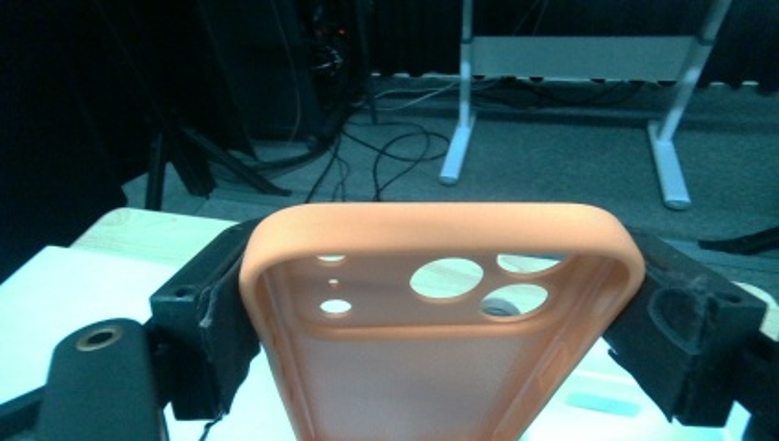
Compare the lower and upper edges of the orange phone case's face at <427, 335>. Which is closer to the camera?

the upper edge

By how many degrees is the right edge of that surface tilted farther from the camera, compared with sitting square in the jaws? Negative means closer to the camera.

1

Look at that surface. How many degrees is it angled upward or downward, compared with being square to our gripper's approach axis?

downward by 21 deg

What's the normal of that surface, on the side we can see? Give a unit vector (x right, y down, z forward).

[0.02, 0.63, -0.78]

